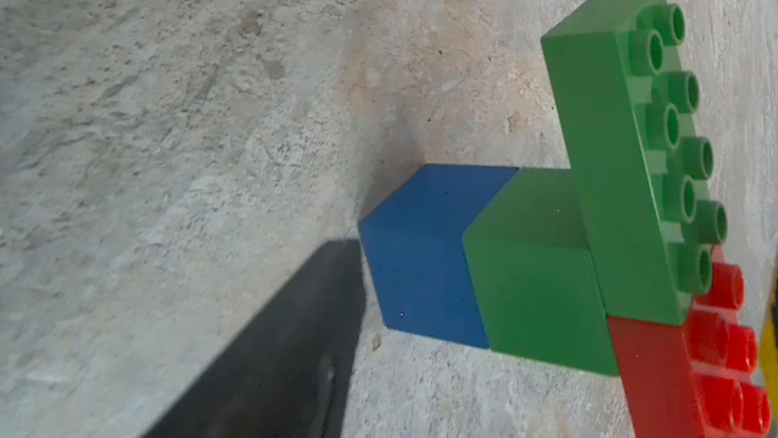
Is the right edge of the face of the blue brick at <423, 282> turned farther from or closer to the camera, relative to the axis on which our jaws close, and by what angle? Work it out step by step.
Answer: Normal (right, down, forward): (-0.63, 0.52, -0.57)
Line between the fingertips: (0.97, 0.05, -0.25)
Result: closer to the camera by 26°
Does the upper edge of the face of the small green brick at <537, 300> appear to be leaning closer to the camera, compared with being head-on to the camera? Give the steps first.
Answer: Normal (right, down, forward): (-0.66, 0.51, -0.55)
Result: yes
